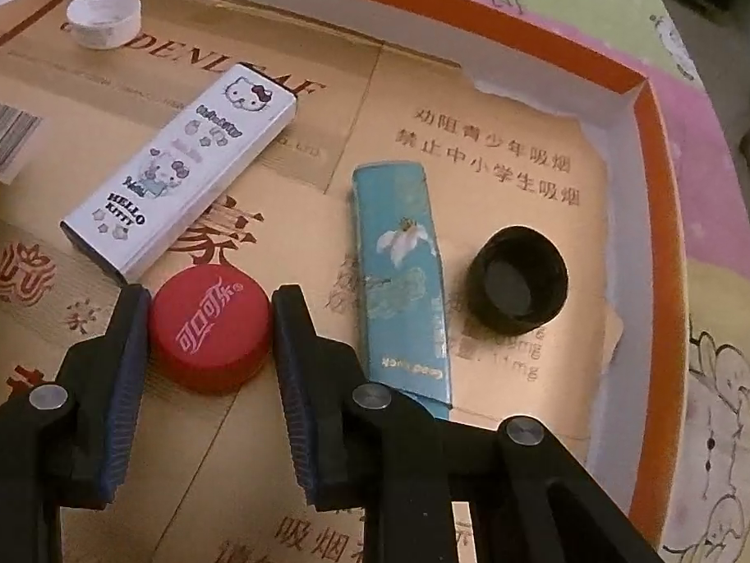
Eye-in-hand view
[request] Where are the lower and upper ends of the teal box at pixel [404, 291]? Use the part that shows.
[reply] [418, 422] and [382, 160]
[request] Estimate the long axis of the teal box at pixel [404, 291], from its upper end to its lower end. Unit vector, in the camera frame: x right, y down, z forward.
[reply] x=0.12, y=0.93, z=-0.36
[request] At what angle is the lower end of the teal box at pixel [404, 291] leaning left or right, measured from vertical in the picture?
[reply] 8° right
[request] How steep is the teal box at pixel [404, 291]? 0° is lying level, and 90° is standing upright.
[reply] 3°
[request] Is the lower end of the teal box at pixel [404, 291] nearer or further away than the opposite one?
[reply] nearer
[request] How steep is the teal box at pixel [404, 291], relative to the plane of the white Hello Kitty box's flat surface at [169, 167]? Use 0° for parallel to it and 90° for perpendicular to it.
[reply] 1°
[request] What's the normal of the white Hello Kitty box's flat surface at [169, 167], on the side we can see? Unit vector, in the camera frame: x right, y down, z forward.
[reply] x=0.26, y=-0.36, z=-0.90
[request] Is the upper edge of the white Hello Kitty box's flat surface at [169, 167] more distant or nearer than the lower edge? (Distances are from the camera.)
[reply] more distant
